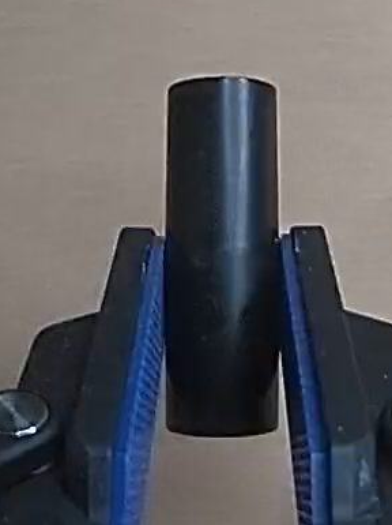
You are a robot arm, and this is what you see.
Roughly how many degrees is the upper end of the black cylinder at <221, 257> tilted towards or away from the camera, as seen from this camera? 0 degrees
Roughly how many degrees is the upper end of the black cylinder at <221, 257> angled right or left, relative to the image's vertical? Left by 2 degrees
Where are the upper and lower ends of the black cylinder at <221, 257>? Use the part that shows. <216, 75> and <227, 438>
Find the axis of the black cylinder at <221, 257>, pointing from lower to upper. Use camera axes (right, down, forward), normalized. x=-0.03, y=-1.00, z=-0.01
